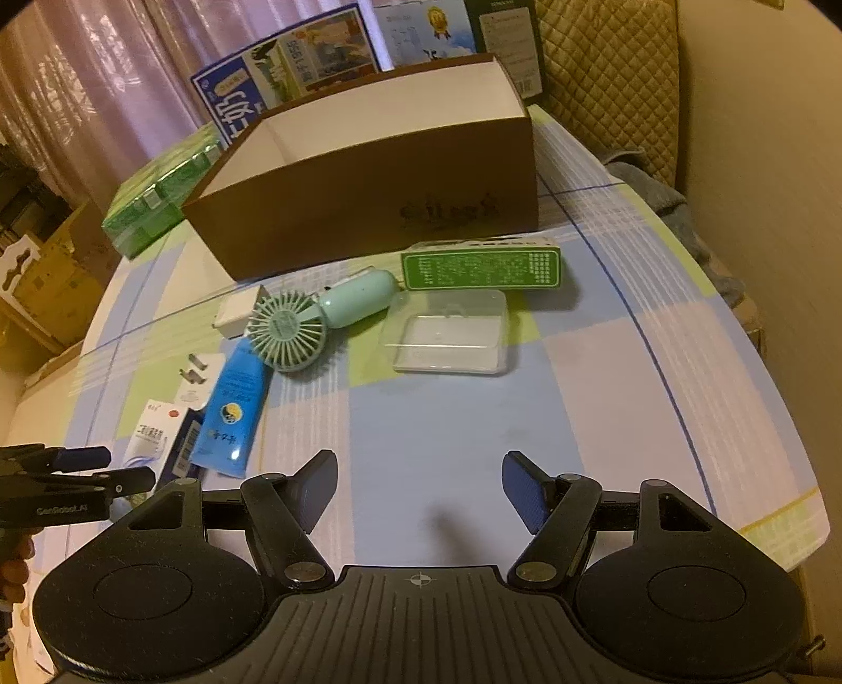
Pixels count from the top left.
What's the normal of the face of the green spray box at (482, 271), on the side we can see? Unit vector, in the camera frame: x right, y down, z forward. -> (-0.25, 0.37, -0.90)
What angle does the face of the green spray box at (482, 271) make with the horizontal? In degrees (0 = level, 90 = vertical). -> 57°.
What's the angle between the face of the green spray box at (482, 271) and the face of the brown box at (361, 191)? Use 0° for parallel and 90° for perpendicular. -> 35°.
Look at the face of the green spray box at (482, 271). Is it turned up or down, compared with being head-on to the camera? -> Down.
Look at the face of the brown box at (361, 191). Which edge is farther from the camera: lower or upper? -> The lower edge.
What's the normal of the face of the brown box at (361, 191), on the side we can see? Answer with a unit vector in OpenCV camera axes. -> (-0.05, 0.82, -0.57)
